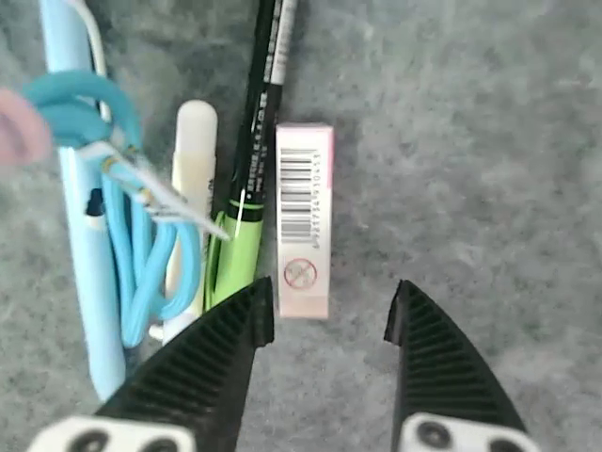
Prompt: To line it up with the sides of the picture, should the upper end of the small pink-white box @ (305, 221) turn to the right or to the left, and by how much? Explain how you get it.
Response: Ends: upper (305, 123); lower (304, 318)
Result: 0°.

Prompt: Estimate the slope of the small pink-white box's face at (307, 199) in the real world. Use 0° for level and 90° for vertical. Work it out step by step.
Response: Normal (right, down, forward): (0.07, 0.31, -0.95)
Up: (0.03, 0.30, -0.95)
Result: 3°.

